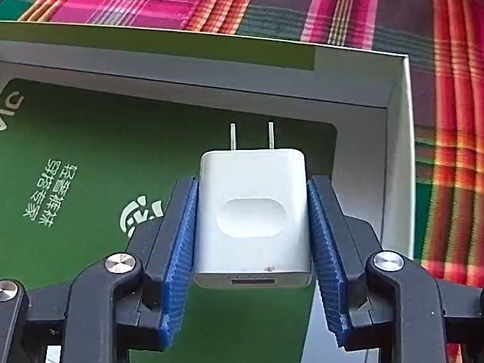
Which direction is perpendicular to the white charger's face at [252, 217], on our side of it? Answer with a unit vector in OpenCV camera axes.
(-0.08, -0.41, -0.91)

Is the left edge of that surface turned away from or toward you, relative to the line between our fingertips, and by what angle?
4° away from me

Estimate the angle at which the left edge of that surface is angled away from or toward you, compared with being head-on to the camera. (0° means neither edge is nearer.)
4° away from me

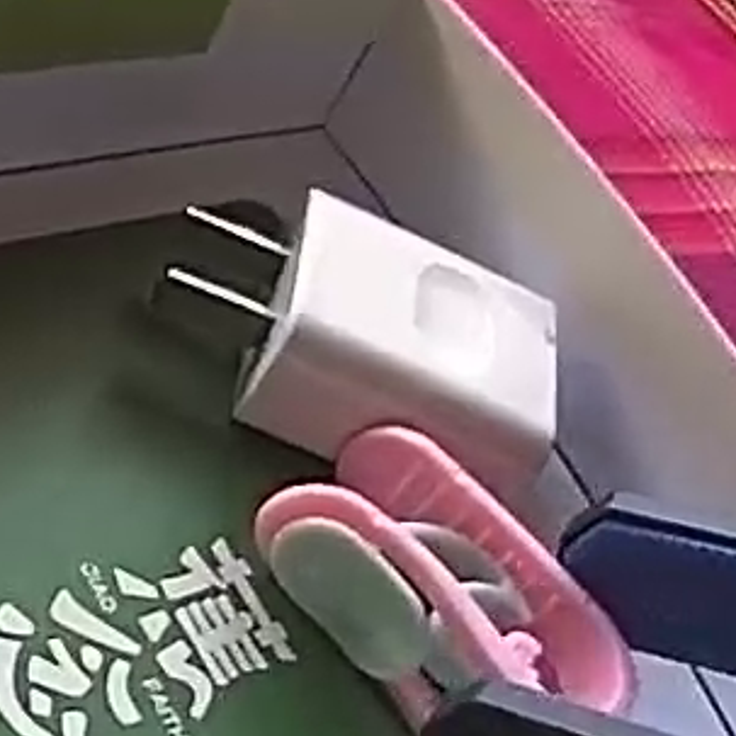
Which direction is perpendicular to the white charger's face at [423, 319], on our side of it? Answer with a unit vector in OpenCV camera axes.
(0.46, -0.61, -0.65)

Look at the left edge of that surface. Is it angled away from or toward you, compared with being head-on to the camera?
toward me

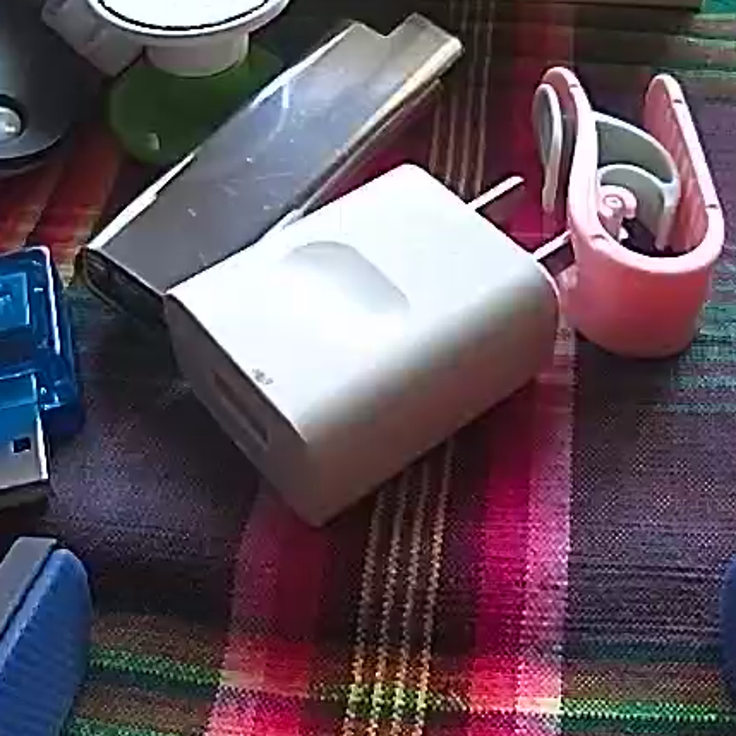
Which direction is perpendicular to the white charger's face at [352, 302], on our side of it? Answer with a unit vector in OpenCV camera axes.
(0.00, -0.61, -0.80)

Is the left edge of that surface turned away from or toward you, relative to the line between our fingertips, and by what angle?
1° toward me

